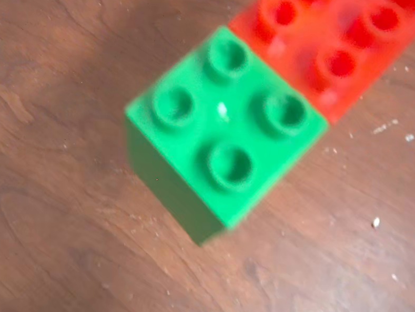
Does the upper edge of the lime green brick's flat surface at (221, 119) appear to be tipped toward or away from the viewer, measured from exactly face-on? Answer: away
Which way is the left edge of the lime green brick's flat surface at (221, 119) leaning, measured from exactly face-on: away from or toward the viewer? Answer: toward
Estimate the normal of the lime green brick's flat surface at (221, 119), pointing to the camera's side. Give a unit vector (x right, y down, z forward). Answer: x=0.14, y=-0.26, z=-0.96
